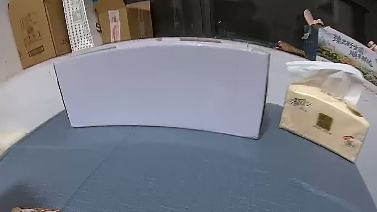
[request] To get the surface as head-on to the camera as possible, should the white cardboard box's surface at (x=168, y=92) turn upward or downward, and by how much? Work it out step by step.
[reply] Normal (right, down, forward): (-0.18, 0.33, -0.93)
Result: Turn it up by 17 degrees
